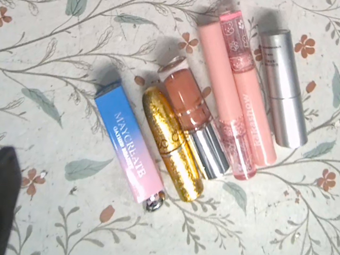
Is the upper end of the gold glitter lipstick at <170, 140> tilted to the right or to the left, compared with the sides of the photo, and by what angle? 22° left
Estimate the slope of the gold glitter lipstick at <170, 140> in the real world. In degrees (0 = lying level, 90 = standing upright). 0°
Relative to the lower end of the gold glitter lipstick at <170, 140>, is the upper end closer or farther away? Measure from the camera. Closer
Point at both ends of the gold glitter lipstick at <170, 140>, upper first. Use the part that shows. <149, 88> and <194, 199>
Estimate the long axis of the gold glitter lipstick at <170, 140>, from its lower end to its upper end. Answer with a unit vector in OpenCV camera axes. (-0.41, -0.84, -0.35)
